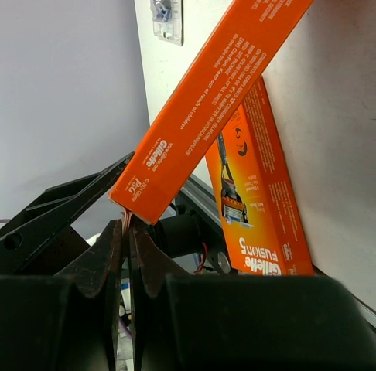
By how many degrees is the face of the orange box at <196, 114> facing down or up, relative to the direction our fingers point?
Up by 39 degrees.

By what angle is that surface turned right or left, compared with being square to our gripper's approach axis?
Left by 3 degrees.

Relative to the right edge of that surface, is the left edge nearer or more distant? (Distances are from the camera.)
Nearer.

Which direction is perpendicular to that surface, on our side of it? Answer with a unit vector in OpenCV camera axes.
[0.16, 0.19, -0.97]

